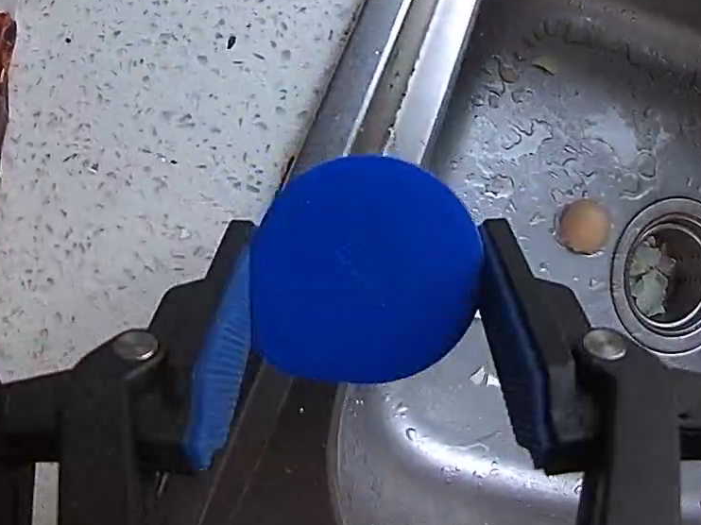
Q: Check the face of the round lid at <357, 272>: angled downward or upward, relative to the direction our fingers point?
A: upward
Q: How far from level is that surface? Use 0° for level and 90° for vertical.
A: 3 degrees
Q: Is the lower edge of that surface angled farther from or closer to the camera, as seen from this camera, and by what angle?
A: 0 degrees
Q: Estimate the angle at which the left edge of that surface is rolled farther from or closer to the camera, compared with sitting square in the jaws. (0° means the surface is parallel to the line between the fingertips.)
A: 1 degree farther from the camera
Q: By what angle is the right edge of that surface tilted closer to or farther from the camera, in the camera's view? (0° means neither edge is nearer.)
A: 2 degrees closer to the camera
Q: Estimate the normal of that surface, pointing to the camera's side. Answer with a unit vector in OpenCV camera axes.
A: (-0.06, -0.01, -1.00)
